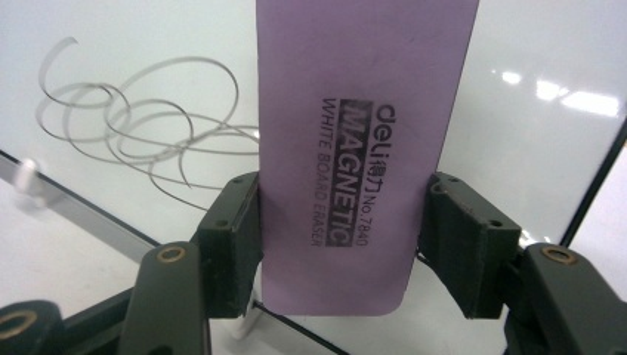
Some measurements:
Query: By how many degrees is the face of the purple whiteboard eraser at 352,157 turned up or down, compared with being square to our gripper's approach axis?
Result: 0 degrees
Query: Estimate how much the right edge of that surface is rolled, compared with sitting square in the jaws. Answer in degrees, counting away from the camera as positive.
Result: 0
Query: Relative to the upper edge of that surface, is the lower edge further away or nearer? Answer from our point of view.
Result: further away
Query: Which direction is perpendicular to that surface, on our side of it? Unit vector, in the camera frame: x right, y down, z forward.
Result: (0.01, 0.31, -0.95)
